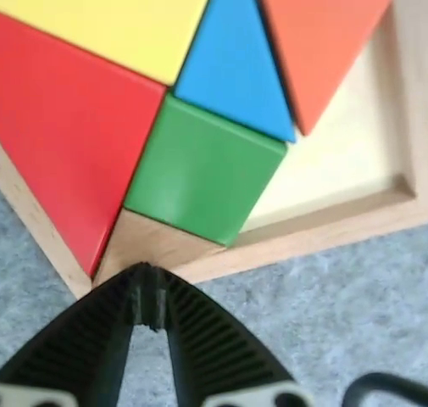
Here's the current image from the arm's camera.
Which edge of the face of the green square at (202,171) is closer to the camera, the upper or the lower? Upper
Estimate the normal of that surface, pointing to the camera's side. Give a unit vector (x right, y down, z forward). (0.02, 0.50, -0.87)
